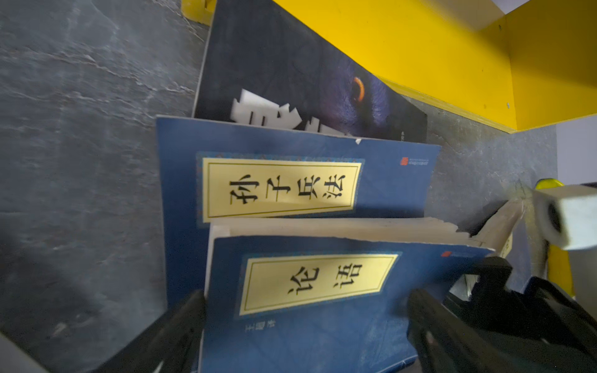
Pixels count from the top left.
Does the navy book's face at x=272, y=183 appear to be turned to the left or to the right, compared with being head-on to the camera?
Right.
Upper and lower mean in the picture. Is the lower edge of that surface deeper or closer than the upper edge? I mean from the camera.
Deeper.
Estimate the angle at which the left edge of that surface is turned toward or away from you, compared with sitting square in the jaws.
Toward by 27°.
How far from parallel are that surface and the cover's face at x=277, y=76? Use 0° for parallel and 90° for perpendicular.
14°.
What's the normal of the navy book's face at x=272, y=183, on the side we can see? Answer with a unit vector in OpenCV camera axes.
x=0.45, y=0.30, z=-0.84
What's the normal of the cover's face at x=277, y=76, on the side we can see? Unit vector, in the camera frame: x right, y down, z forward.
x=0.55, y=0.08, z=-0.83
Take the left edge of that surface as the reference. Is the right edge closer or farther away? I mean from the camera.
Farther away.
